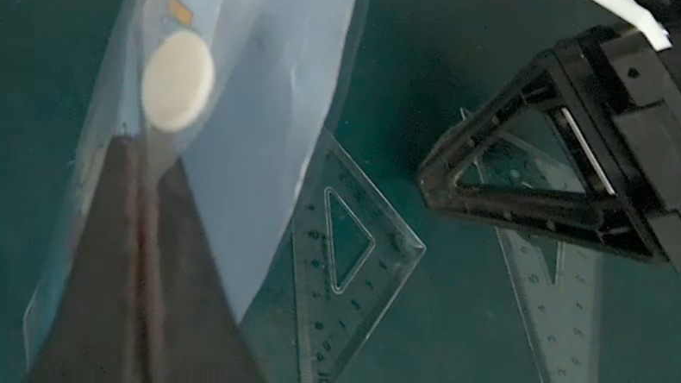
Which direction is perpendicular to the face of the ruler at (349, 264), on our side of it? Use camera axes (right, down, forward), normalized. [0.39, -0.09, -0.92]
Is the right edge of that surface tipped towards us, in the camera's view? Nope.
